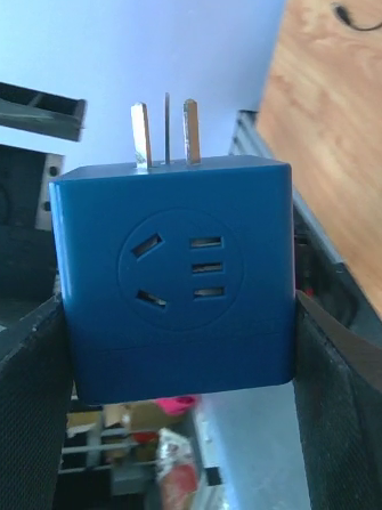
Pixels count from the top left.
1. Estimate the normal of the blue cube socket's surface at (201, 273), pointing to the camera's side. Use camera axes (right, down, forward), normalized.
[0.03, 0.22, -0.98]
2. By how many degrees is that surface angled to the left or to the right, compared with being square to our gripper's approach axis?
5 degrees right.
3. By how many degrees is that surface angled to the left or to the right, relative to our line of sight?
3 degrees right.
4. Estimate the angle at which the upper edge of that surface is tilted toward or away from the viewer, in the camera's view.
15 degrees toward.
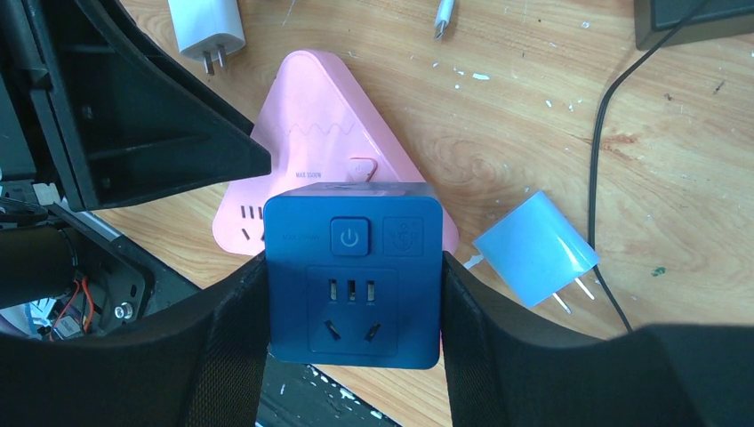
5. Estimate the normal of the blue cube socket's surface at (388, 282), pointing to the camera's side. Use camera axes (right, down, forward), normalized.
[-0.09, 0.10, -0.99]
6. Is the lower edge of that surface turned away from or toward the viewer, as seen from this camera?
Away.
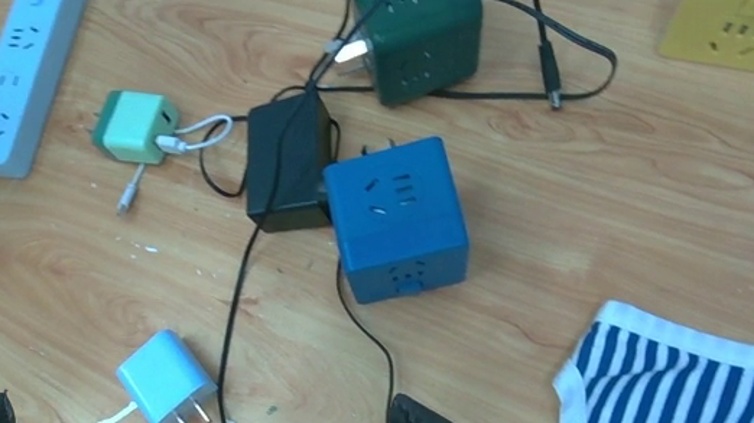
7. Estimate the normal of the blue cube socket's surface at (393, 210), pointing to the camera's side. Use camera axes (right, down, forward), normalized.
[-0.09, -0.38, -0.92]
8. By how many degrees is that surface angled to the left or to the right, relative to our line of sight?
4 degrees left.
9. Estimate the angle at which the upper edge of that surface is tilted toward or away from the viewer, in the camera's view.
23 degrees away.
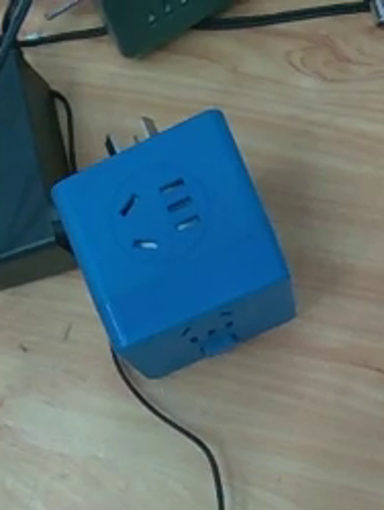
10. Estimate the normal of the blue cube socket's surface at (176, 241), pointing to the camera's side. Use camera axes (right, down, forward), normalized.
[-0.14, -0.27, -0.95]
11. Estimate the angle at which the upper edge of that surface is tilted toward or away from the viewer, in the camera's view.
16 degrees away.
